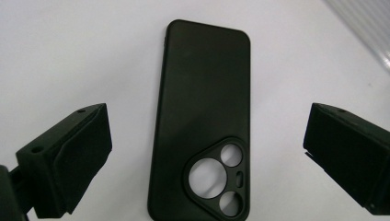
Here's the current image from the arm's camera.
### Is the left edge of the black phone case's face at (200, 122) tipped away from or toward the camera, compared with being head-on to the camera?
toward

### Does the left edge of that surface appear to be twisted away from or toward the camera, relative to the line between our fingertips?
toward

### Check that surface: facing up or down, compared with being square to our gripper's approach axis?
up

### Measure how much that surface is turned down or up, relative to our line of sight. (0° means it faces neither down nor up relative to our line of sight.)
up by 8 degrees

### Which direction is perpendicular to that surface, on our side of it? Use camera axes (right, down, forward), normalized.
x=0.19, y=-0.20, z=-0.96

